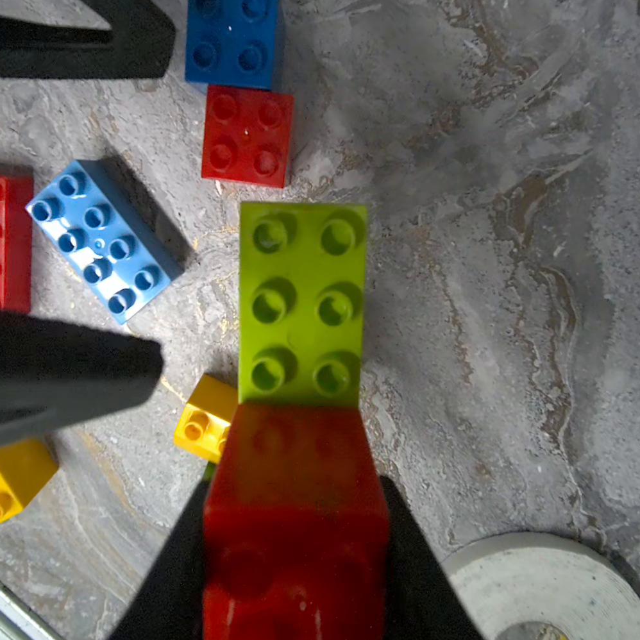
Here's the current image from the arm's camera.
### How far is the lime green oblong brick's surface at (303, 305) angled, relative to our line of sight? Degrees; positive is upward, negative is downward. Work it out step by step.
Normal (right, down, forward): (0.04, 0.21, -0.98)
Result: -10

